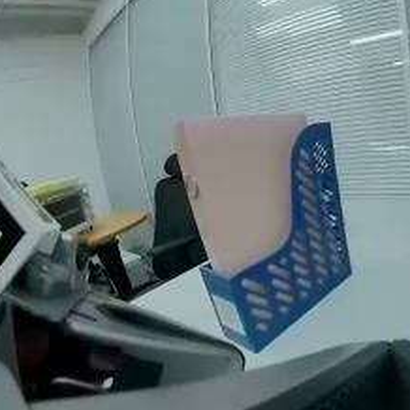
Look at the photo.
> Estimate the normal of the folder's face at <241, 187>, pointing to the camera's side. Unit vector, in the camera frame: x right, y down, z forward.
[0.41, -0.03, -0.91]
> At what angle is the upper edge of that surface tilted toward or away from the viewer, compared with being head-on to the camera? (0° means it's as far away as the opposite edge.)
Away by 5 deg.
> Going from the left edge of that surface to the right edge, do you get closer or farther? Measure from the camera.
Farther.
